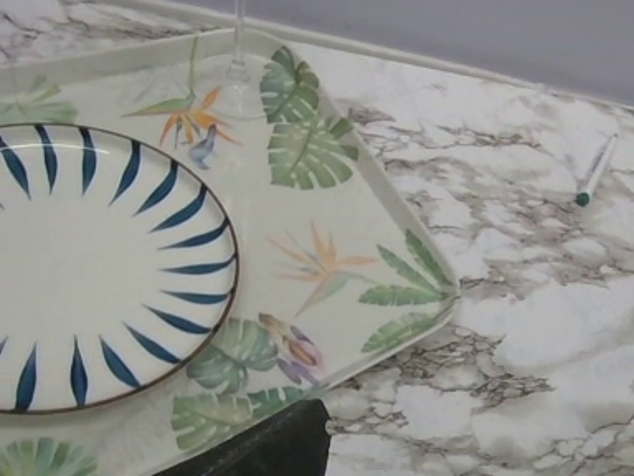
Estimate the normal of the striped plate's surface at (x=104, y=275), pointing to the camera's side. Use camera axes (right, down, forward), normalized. [0.10, -0.54, -0.83]
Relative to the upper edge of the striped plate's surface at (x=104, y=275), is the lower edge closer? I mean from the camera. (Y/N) Y
